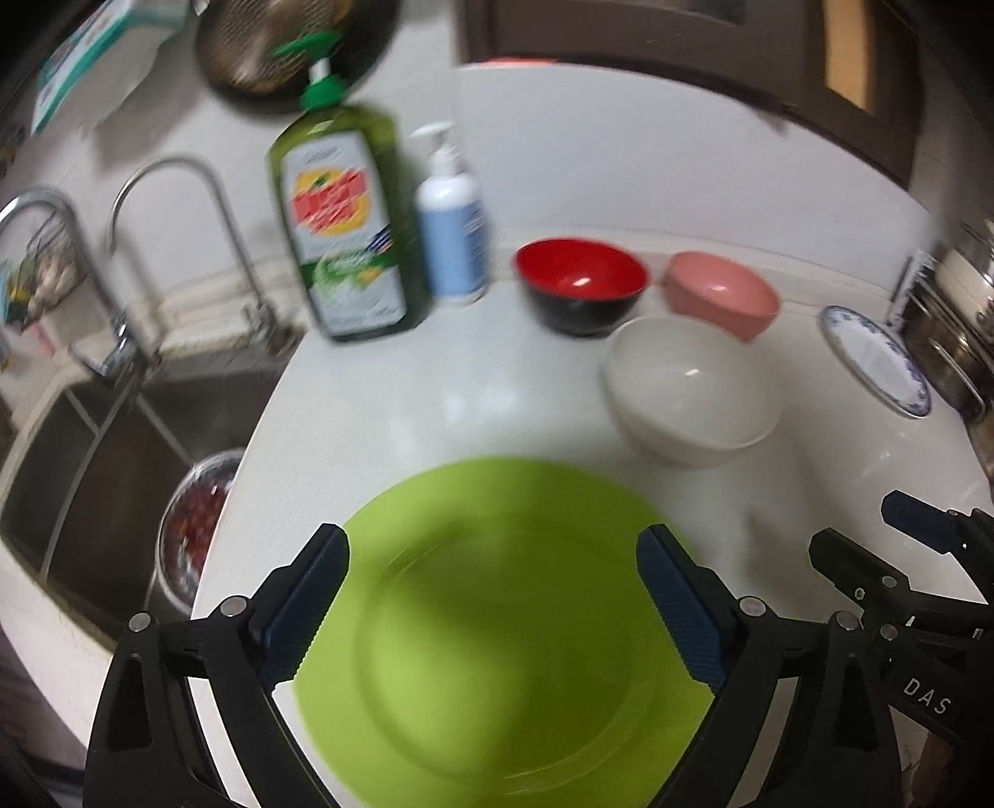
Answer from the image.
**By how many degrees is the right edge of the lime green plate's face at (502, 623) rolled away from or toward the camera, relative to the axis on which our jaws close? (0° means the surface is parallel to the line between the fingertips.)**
toward the camera by 3°

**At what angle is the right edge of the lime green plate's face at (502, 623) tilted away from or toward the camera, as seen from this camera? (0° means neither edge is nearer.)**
toward the camera by 1°

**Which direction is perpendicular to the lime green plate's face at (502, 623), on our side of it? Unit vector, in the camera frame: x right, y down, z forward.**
[-0.03, -0.64, -0.77]

